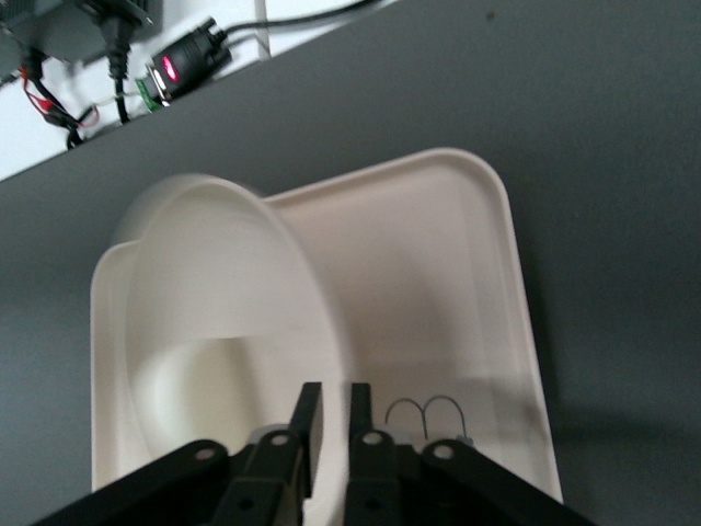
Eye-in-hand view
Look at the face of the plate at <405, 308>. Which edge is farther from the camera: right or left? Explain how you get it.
Normal (right, down, forward): [-0.43, -0.13, -0.90]
Result: Left
